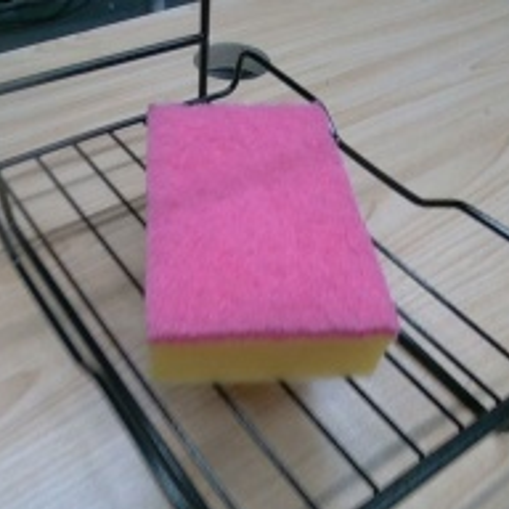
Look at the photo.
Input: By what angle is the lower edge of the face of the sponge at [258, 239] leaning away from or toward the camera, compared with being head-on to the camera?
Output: 47 degrees toward
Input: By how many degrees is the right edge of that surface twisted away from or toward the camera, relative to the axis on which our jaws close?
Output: 3 degrees away
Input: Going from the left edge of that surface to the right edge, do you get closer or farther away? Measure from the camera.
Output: Farther away
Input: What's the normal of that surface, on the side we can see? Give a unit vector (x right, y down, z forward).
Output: (0.12, -0.71, -0.70)
